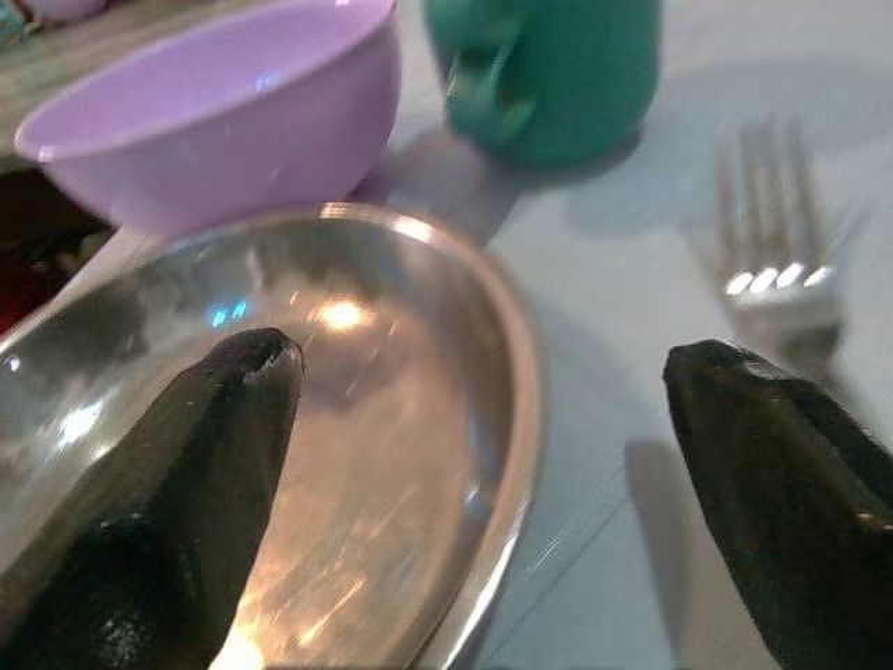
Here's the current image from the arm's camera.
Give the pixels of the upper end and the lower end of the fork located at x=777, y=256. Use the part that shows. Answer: x=757, y=122 and x=798, y=389
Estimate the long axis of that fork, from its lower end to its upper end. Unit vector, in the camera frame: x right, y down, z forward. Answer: (0.27, -0.73, 0.63)
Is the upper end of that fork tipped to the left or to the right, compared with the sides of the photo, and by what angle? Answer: To the left by 9°
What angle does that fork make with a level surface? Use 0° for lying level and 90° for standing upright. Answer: 0°
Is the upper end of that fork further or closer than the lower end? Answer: Further
